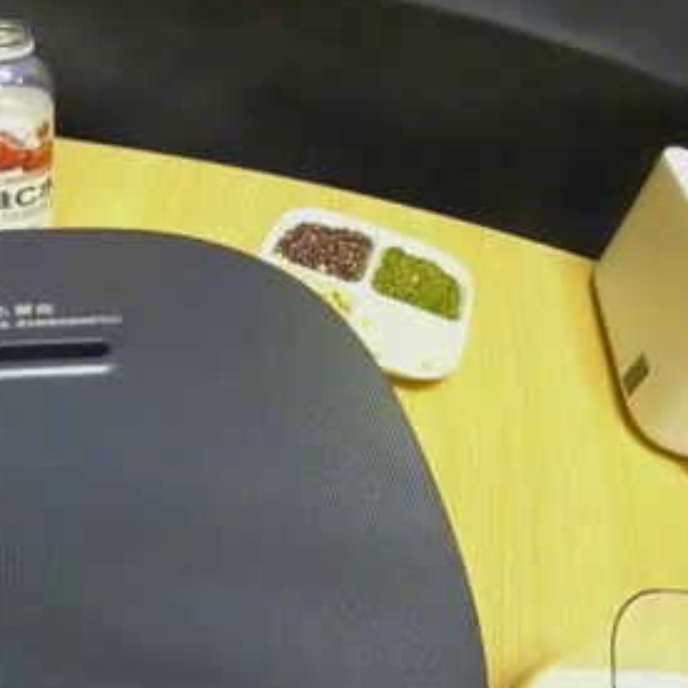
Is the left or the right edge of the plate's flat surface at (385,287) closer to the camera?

Left

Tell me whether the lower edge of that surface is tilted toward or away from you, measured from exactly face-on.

Toward

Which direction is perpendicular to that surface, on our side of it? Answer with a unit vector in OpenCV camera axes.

[0.24, -0.69, -0.68]

